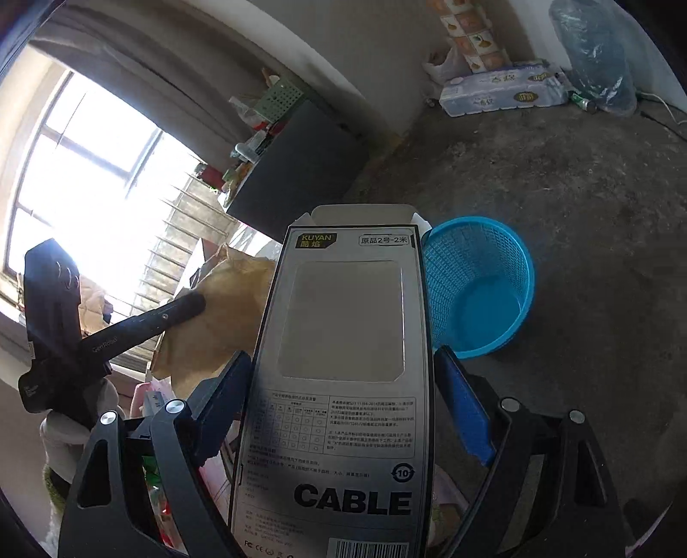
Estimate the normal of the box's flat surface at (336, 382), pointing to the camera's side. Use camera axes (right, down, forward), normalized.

x=-0.15, y=-0.57, z=-0.81

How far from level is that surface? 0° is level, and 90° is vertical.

32°

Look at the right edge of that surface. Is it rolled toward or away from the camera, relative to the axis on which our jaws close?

Toward the camera

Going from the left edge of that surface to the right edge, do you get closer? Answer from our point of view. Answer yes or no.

Yes

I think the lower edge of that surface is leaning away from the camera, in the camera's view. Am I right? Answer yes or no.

No

